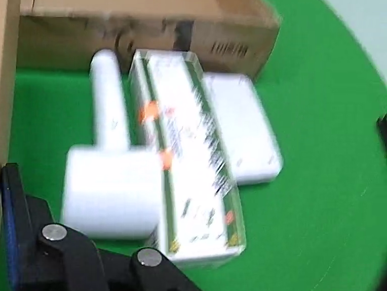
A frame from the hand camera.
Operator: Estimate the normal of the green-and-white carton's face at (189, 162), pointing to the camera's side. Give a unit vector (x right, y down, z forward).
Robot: (0.33, -0.57, -0.75)
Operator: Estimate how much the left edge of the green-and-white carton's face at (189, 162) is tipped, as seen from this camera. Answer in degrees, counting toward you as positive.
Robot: 23
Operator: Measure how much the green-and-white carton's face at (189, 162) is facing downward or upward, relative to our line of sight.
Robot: up by 34°
